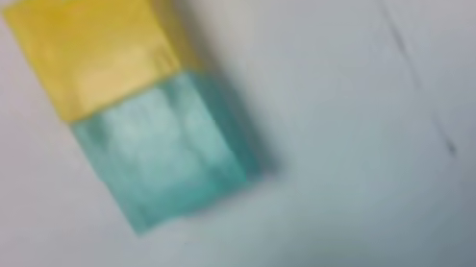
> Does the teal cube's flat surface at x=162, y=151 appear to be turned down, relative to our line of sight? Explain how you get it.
Normal (right, down, forward): [-0.07, 0.12, -0.99]
Result: Yes
